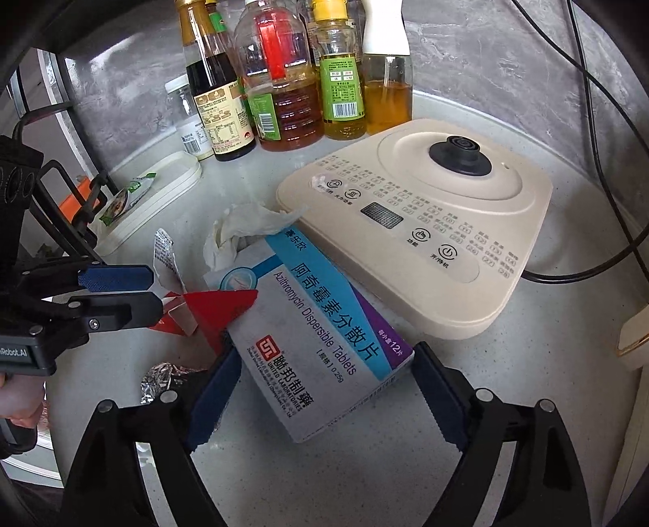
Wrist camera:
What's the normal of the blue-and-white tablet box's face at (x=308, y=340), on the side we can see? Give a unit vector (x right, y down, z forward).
[-0.11, -0.58, -0.81]

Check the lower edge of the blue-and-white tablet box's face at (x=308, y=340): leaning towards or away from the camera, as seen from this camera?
towards the camera

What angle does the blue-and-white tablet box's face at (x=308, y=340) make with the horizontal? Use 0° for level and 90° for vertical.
3°

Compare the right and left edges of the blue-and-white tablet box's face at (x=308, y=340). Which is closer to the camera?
the right edge

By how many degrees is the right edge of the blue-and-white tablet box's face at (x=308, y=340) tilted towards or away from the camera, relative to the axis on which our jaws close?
6° towards the camera

